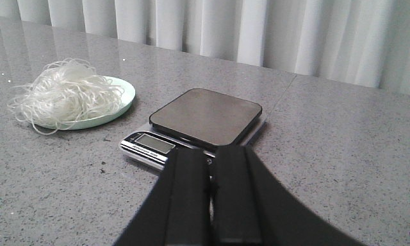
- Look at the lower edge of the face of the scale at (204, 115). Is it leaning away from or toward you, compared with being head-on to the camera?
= toward
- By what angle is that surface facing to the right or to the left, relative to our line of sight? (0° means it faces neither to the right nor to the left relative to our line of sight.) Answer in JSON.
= {"direction": "right", "degrees": 4}
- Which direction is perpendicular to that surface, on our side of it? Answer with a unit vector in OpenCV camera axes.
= (0.04, -0.85, -0.52)
